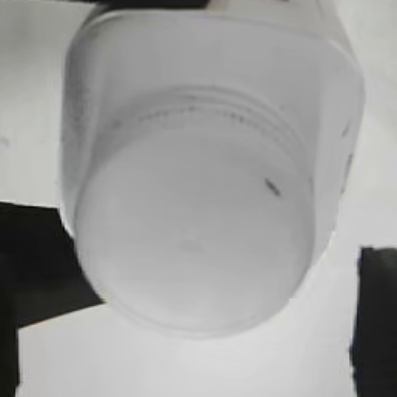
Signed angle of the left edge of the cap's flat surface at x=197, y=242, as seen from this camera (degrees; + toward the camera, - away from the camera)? -5
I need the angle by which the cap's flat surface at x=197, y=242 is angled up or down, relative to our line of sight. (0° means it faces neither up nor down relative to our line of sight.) down by 32 degrees
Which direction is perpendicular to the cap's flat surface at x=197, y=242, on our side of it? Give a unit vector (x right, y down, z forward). [-0.08, 0.48, -0.87]
